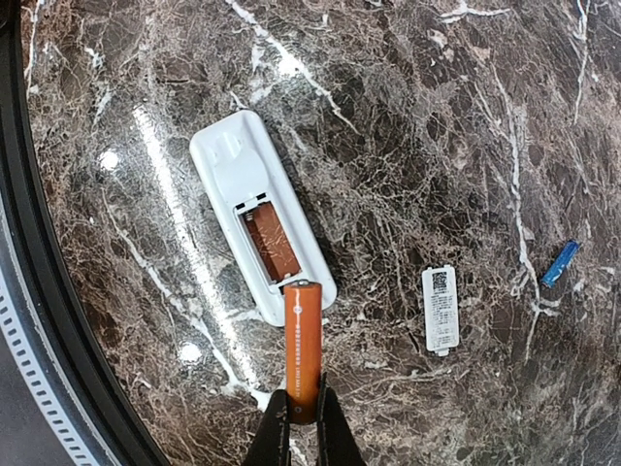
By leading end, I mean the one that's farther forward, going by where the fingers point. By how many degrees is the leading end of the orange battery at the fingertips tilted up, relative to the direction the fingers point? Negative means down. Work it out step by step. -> Ends: upper (303,280); lower (302,423)
Axis, lower to upper (right, down, forward): x=0.01, y=-1.00, z=0.02
Fingers: x=-0.02, y=-0.43, z=0.90
Result: 63
